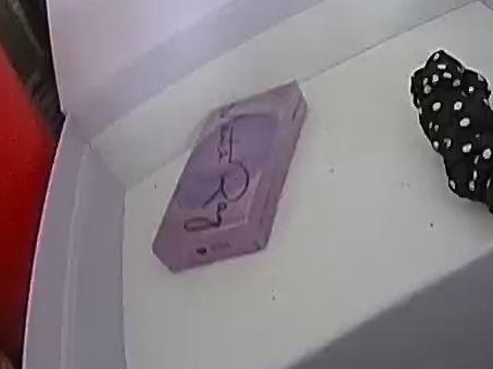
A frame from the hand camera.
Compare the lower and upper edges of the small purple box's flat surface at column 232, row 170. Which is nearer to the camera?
lower
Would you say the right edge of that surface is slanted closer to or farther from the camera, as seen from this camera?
closer
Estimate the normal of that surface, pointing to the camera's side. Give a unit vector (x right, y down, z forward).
(-0.47, -0.71, -0.53)
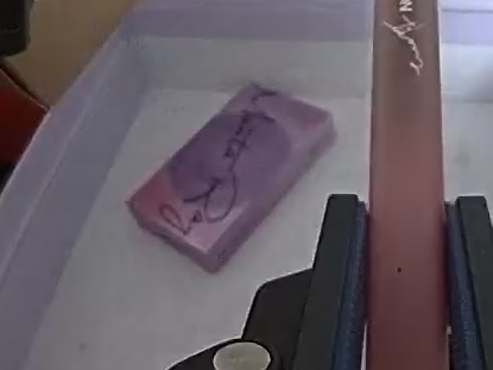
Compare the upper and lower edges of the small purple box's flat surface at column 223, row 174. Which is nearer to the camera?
lower
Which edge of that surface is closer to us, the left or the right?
right
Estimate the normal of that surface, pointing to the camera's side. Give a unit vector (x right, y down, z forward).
(-0.22, -0.60, -0.77)
